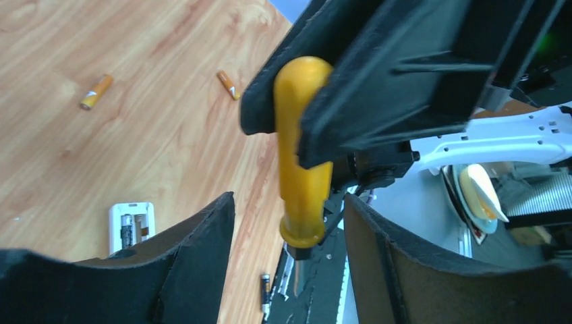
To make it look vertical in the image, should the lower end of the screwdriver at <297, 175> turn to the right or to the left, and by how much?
turn it left by 4 degrees
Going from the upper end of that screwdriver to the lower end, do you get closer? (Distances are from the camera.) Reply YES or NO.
NO
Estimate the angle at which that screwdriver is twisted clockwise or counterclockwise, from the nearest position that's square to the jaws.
CCW by 5 degrees
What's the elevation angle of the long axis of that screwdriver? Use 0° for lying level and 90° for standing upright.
39 degrees
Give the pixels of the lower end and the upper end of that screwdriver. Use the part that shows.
<306, 295> and <288, 57>
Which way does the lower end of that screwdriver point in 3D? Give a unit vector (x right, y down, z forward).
(0.08, 0.78, 0.62)
